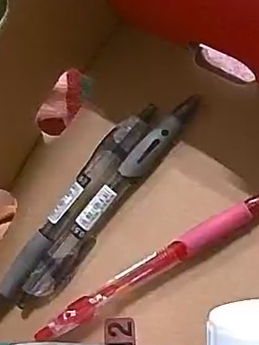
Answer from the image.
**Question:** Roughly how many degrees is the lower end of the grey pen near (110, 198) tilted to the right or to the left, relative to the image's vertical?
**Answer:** 38 degrees to the left

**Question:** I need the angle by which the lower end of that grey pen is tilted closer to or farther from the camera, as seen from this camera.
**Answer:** 5 degrees farther from the camera

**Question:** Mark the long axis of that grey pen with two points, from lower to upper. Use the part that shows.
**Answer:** (29, 306) and (196, 95)

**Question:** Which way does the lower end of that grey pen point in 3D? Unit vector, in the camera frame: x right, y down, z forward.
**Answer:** (-0.63, 0.77, 0.03)

